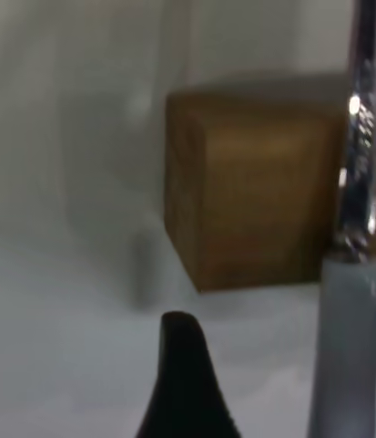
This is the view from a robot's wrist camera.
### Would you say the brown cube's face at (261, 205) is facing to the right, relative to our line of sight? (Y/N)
Y

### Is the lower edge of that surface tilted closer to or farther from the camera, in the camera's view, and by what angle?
22 degrees farther from the camera

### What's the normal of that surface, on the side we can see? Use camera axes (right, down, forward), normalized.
(0.21, 0.37, -0.91)

